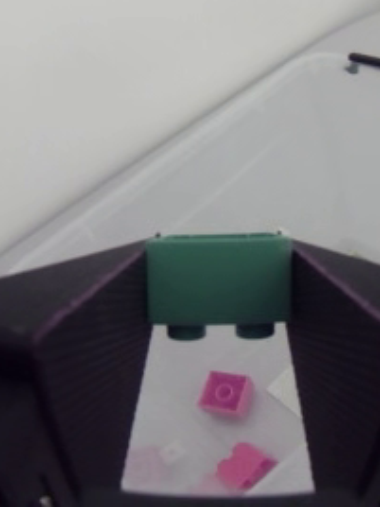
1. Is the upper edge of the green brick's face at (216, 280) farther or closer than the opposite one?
Closer.
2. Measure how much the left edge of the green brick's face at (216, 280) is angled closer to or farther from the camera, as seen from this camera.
1° farther.
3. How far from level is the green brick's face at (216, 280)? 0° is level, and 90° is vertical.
52°.
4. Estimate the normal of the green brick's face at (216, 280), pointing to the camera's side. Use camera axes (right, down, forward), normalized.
(-0.08, 0.16, -0.98)
